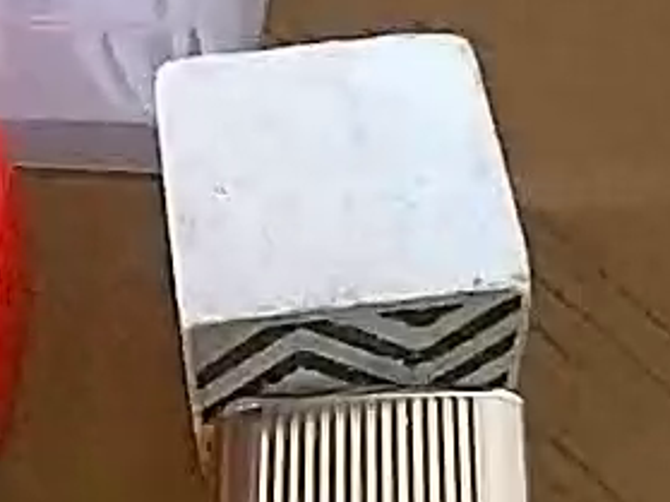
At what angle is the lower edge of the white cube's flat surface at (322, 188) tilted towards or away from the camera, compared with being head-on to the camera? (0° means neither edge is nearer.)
40° towards the camera

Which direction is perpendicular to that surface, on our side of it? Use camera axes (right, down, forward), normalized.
(-0.04, -0.61, -0.79)

